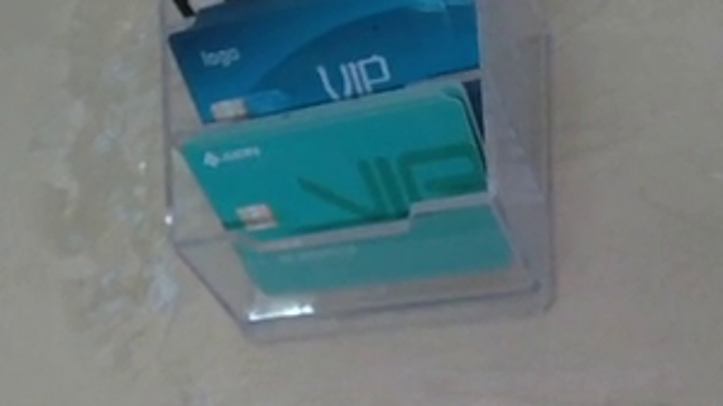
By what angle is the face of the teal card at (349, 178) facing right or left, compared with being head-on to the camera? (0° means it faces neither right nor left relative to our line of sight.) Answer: 20° left
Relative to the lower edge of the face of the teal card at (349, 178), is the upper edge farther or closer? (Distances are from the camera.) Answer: Closer
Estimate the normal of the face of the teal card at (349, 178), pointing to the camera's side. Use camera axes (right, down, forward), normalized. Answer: (-0.29, 0.51, -0.81)
